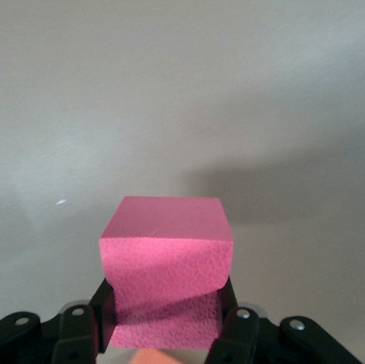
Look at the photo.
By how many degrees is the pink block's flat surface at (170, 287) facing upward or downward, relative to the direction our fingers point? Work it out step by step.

Normal (right, down, forward): (-0.04, 0.29, -0.96)
Fingers: (0.02, -0.08, 1.00)
Result: down by 12°

